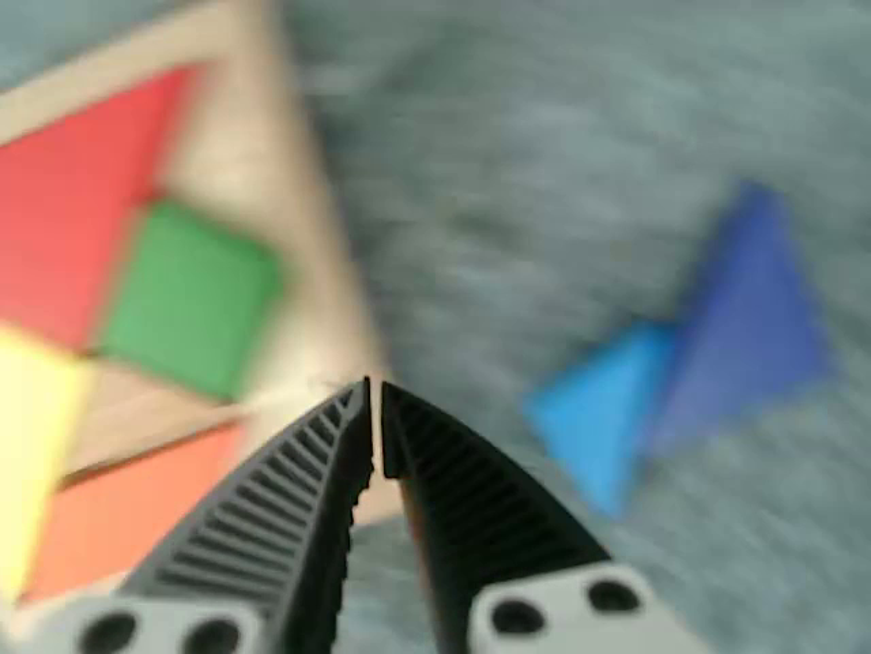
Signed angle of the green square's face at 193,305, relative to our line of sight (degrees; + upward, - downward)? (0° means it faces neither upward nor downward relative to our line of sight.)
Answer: -9
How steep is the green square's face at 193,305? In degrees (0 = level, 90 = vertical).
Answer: 1 degree
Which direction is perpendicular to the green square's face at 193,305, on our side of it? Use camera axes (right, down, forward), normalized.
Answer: (-0.05, 0.18, -0.98)
